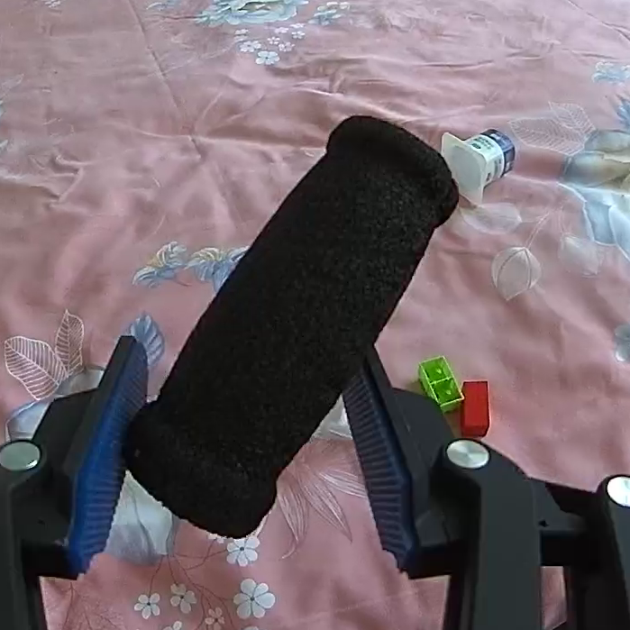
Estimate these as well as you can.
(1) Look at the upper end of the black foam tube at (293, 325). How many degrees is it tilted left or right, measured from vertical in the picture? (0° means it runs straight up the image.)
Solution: 32° right
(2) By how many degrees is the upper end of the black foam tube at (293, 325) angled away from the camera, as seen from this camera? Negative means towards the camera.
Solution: 9
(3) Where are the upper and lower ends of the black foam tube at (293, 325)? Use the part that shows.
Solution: (408, 133) and (170, 510)
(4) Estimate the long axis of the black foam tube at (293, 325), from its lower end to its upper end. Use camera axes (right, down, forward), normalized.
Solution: (0.52, -0.84, 0.17)
